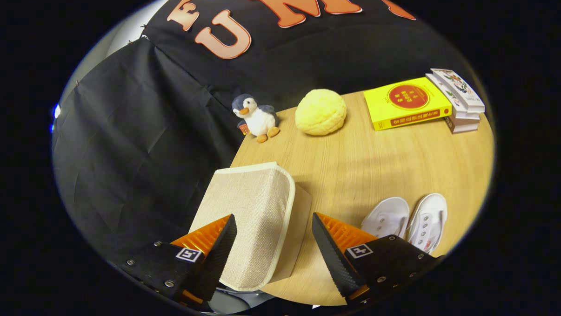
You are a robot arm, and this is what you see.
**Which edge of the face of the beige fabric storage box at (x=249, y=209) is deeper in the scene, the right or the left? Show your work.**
Normal (right, down, forward): [-0.51, -0.51, -0.69]
Result: left

